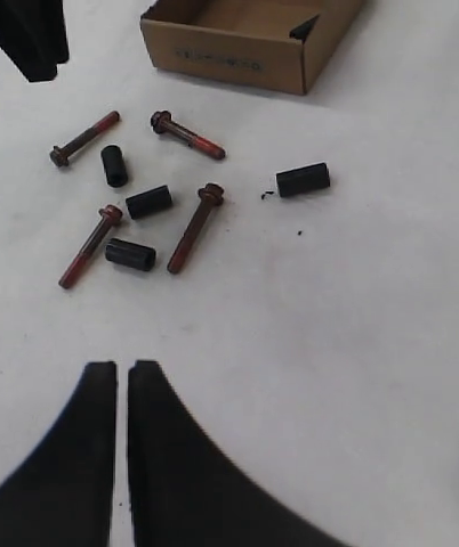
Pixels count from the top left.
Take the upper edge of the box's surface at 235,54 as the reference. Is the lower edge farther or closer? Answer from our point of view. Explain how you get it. Normal (right, down, forward): [-0.48, 0.76, -0.43]
Result: Farther.
